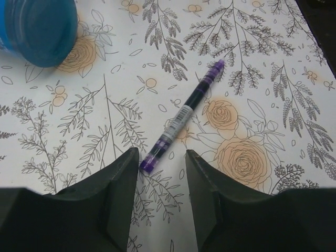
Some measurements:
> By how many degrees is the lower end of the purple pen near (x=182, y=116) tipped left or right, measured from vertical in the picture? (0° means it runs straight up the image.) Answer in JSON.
{"direction": "left", "degrees": 35}
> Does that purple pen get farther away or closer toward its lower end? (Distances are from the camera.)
Closer
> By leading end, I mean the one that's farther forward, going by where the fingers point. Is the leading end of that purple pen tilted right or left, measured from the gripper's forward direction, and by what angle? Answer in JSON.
{"direction": "right", "degrees": 34}
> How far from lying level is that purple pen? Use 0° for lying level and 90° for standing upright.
1°
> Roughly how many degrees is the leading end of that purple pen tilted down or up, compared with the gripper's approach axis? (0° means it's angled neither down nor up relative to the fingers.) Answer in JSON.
{"direction": "up", "degrees": 16}
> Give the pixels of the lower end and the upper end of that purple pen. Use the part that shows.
(x=144, y=170) and (x=222, y=59)
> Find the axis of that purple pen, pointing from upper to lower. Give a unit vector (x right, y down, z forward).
[-0.55, 0.76, -0.35]
